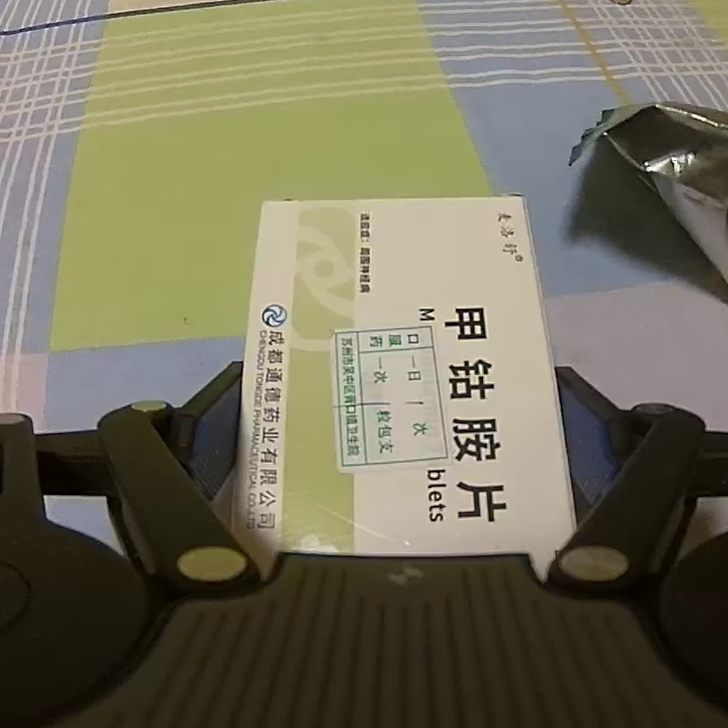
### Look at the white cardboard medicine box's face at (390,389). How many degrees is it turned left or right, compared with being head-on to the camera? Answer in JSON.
{"direction": "none", "degrees": 0}

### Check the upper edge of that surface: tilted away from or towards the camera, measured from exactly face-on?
Away

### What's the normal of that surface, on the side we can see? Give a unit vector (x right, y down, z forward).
x=-0.04, y=-0.42, z=-0.91

